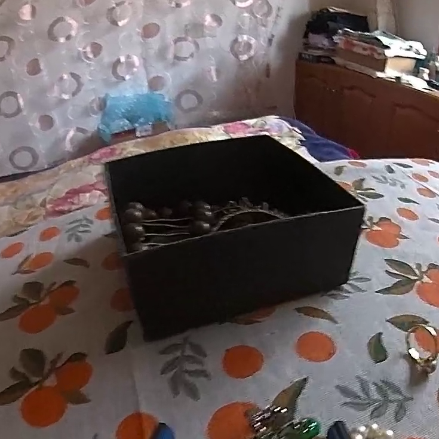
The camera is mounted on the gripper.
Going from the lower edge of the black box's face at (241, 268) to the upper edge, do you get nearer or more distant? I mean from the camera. nearer
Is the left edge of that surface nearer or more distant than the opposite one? nearer
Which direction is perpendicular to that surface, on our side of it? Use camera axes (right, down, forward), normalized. x=0.33, y=0.47, z=-0.82
